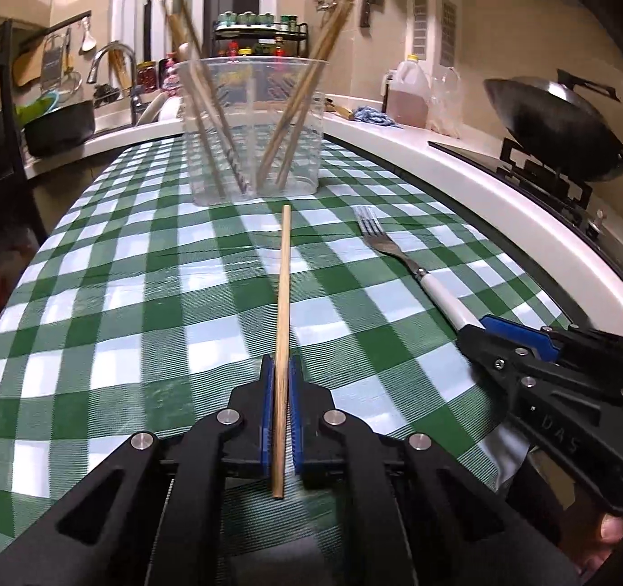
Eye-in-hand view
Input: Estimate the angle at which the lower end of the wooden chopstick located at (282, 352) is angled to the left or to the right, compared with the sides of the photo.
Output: 2° left
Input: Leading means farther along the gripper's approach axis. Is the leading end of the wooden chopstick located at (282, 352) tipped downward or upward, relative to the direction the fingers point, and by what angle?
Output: 26° up
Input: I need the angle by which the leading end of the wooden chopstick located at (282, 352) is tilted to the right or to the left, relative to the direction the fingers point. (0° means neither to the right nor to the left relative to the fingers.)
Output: 2° right
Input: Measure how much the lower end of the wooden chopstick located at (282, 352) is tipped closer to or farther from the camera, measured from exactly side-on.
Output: 50° closer
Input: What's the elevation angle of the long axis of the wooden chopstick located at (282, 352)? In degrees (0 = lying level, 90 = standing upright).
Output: 1°
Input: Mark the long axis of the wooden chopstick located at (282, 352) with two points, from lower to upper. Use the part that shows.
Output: (277, 498) and (286, 204)
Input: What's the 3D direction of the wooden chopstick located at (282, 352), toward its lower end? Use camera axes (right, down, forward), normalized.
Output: x=0.05, y=0.66, z=-0.75
